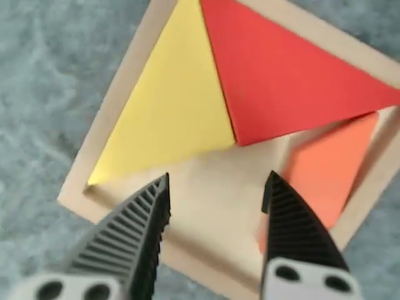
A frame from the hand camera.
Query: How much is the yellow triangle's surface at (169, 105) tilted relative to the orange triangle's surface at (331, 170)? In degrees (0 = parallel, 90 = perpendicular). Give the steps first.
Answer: Normal (right, down, forward): x=-0.05, y=0.23, z=-0.97
Other normal: x=-0.07, y=0.22, z=-0.97
Result: 1°
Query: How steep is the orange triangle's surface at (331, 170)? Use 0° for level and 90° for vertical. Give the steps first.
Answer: Normal (right, down, forward): x=-0.07, y=0.22, z=-0.97
Up: x=-0.04, y=0.18, z=-0.98
Result: 3°
